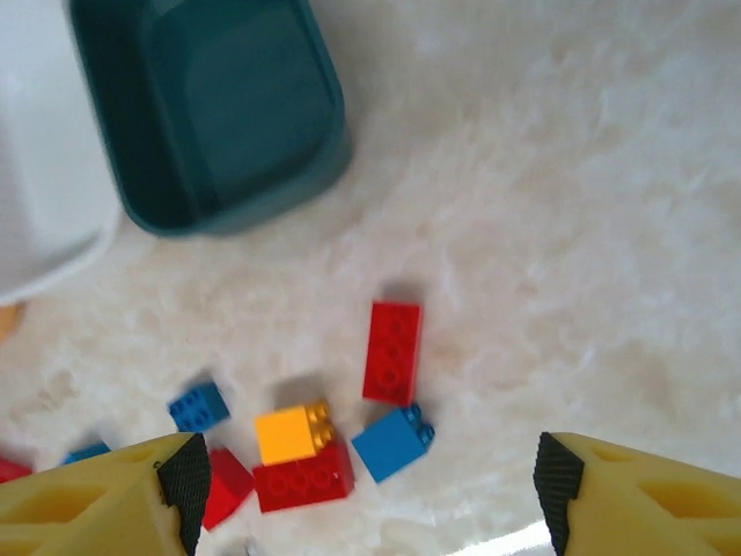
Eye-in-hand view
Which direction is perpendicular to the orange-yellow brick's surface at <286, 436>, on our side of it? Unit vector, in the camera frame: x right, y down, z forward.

x=-0.26, y=-0.09, z=-0.96

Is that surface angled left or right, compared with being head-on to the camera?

left

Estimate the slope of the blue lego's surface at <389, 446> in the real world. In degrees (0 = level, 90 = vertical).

2°

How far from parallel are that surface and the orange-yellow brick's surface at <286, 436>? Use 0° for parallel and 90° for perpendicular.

2°

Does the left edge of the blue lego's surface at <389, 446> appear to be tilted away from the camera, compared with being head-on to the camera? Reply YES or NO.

YES

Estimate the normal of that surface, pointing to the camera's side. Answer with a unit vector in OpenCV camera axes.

x=-0.26, y=-0.12, z=-0.96

